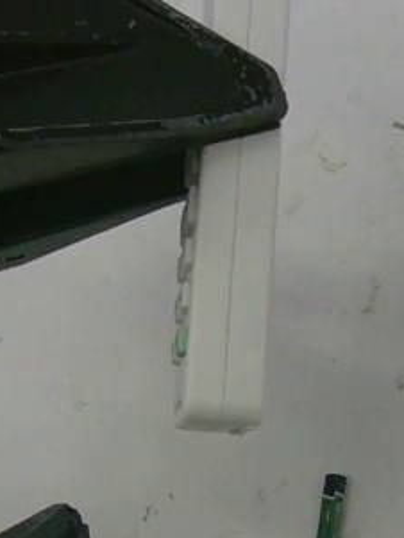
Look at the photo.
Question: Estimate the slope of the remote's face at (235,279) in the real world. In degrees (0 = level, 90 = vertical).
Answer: 42°

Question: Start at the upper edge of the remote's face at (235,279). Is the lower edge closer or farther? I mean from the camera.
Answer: closer

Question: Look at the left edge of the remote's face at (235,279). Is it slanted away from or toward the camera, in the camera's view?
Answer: toward

